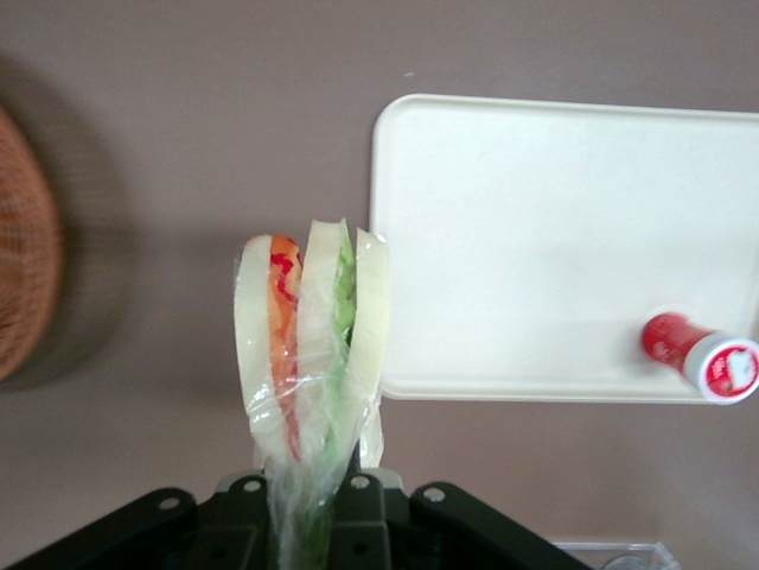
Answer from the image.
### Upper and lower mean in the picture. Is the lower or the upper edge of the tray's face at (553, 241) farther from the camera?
lower

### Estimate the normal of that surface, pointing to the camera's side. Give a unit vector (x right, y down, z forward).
[0.03, 0.22, -0.97]

